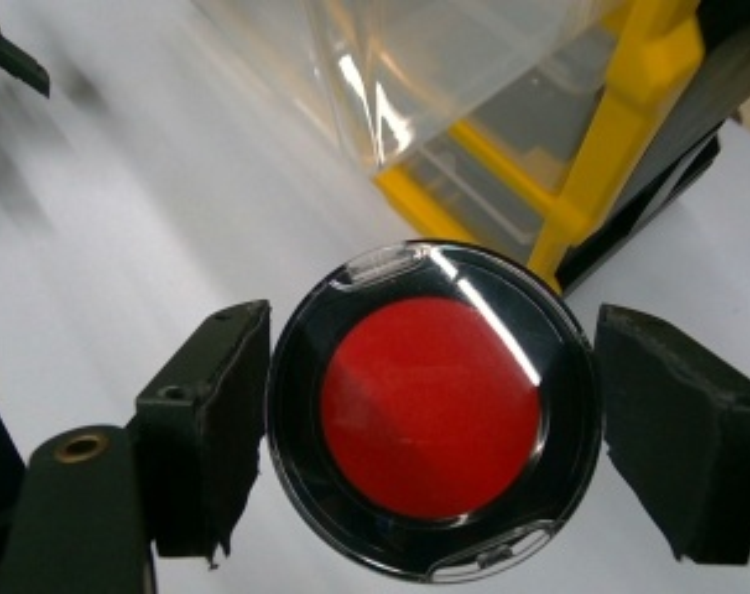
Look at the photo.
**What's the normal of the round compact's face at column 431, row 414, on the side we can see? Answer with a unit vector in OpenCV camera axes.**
[0.00, -0.19, -0.98]

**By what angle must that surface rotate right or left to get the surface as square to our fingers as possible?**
0 deg

